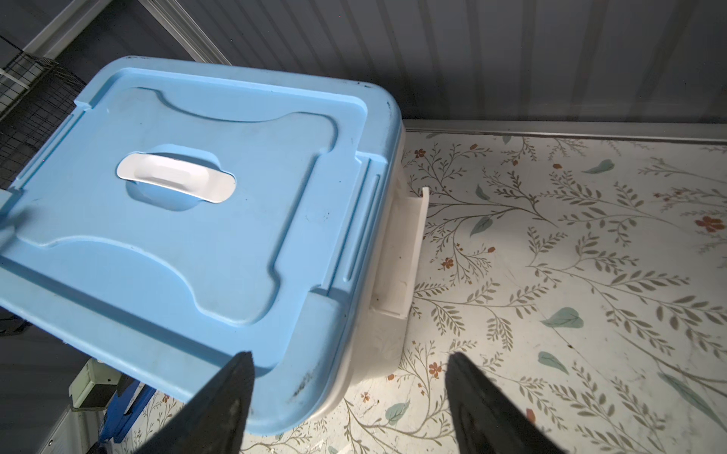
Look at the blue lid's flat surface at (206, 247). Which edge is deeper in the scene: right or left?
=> the left edge
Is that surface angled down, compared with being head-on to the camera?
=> no
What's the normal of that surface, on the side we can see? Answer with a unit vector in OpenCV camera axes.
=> (-0.10, -0.36, -0.93)
